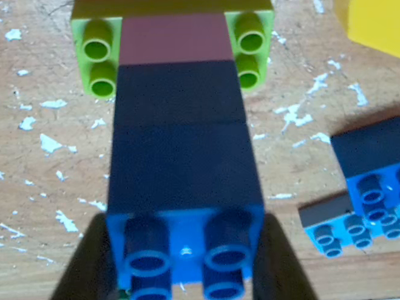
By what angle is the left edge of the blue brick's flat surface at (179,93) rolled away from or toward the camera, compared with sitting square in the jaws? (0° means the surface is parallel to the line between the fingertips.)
0 deg
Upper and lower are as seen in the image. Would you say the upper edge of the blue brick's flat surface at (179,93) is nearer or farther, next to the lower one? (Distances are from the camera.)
farther
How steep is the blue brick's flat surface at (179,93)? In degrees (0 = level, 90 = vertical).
90 deg
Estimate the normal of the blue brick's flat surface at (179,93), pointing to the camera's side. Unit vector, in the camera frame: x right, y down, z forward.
x=0.02, y=-0.57, z=-0.82
